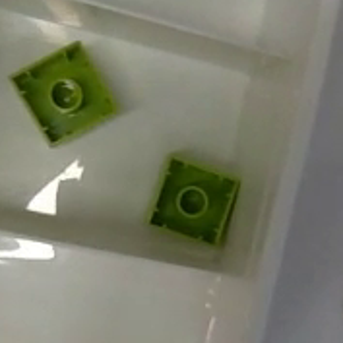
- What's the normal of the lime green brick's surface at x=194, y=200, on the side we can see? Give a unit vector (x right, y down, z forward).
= (0.03, 0.06, -1.00)
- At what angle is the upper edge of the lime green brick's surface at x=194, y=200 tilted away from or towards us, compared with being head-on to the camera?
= towards by 6 degrees
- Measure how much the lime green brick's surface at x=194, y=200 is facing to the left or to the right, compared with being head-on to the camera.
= right by 4 degrees
